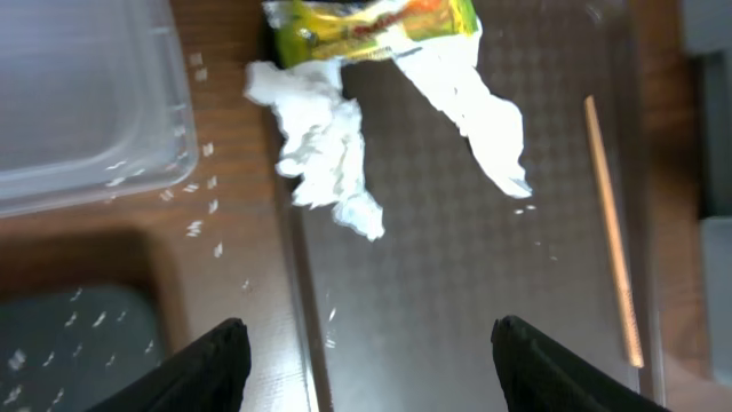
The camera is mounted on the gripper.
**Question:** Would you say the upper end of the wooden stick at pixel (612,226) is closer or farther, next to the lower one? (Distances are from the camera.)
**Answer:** Closer.

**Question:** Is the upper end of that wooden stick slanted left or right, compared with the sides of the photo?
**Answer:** Left.

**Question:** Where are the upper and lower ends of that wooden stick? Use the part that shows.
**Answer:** (588,96) and (637,366)

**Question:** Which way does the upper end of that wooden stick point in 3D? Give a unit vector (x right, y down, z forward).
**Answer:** [-0.25, -0.96, -0.10]

